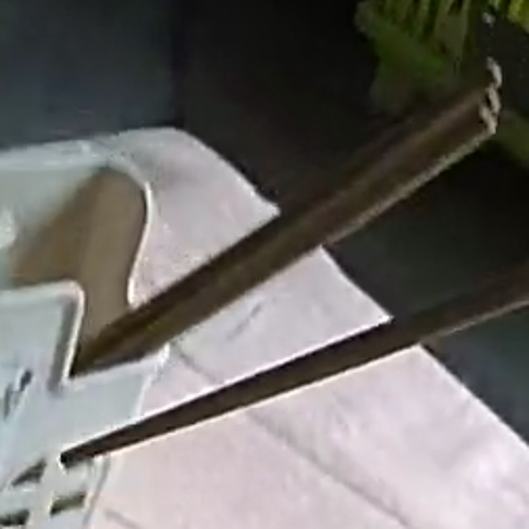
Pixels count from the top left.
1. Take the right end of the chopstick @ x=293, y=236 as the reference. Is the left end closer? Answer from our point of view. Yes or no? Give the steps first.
Ends: left x=72, y=372; right x=507, y=93
Axis, right to left (right, down, forward): [-0.81, 0.50, 0.30]
Result: No.
